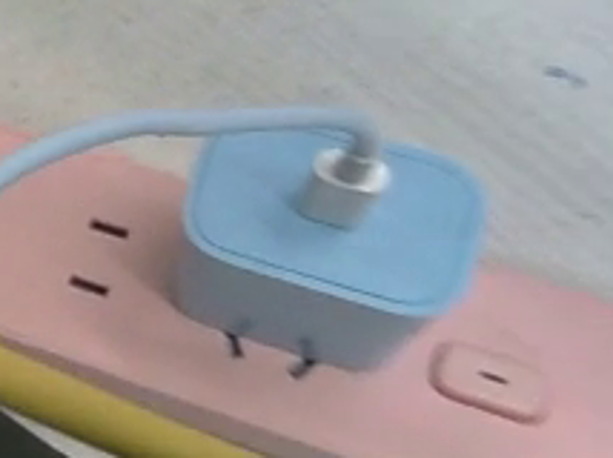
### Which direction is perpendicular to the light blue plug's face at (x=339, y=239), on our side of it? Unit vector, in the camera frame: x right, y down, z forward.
(0.14, -0.26, -0.96)

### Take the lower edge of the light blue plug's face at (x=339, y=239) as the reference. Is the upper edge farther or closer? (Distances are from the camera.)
farther

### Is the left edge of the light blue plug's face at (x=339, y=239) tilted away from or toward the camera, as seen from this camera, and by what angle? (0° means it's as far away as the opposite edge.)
10 deg toward the camera

